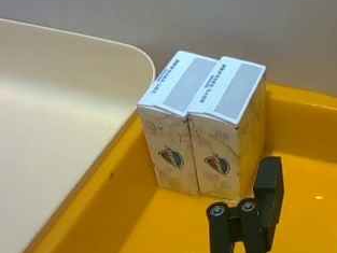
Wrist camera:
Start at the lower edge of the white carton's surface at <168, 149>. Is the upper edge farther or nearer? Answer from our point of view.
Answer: Nearer
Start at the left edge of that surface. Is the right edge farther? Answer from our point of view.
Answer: No
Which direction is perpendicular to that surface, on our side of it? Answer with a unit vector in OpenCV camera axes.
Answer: x=-0.43, y=0.71, z=-0.56
